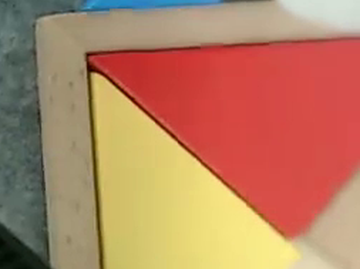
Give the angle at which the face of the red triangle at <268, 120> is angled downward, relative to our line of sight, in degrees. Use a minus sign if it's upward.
-2
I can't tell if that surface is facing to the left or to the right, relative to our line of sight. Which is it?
Right
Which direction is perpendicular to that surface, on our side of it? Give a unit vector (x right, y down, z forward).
(0.43, 0.00, -0.90)
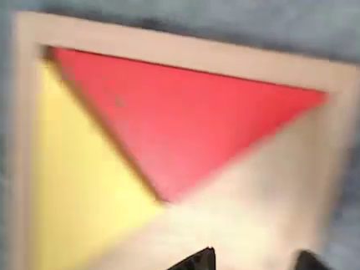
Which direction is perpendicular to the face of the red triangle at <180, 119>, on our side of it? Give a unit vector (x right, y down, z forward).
(-0.24, 0.12, -0.96)
